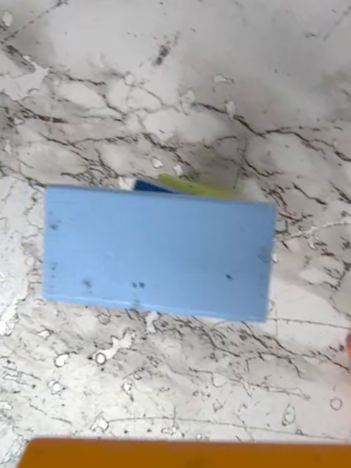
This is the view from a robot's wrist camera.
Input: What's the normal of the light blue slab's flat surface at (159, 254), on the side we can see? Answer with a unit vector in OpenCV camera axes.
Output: [-0.16, 0.10, -0.98]
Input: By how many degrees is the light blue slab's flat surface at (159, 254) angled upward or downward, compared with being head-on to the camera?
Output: 8 deg down
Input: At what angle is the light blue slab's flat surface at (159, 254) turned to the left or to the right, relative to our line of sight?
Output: 11 deg left
